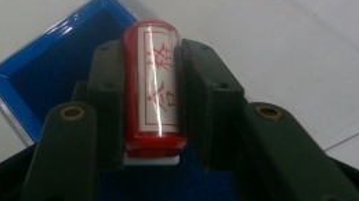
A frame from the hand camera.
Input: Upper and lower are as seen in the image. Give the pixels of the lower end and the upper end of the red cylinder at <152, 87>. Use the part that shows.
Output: <152, 157> and <151, 21>
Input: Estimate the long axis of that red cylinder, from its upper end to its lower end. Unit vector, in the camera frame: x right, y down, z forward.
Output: (0.03, 0.95, -0.30)
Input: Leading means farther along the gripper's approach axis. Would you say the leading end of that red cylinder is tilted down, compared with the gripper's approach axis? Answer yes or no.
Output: No
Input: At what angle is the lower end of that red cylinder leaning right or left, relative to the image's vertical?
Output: 0 degrees
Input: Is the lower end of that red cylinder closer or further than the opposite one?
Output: Closer
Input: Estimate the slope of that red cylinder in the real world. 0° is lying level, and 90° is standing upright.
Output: 1 degree
